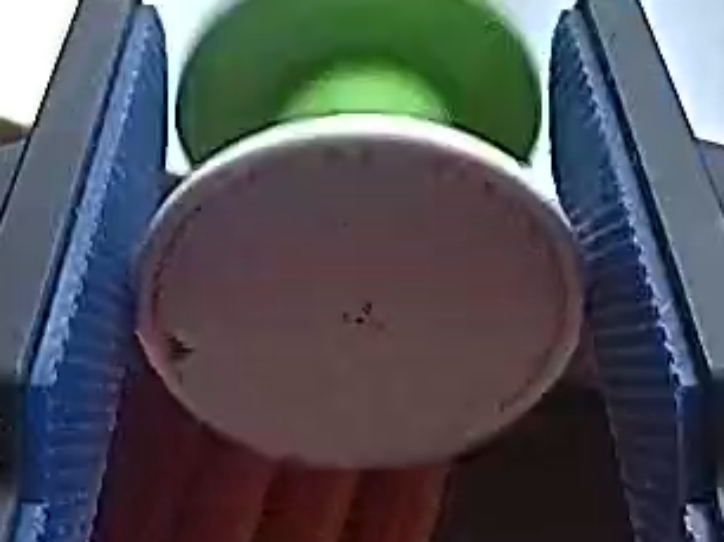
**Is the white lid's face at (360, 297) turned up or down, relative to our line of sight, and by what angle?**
40° down

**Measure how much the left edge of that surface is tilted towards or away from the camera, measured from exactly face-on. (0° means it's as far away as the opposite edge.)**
1° towards

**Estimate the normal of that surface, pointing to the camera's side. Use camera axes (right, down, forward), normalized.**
[0.01, 0.62, -0.78]

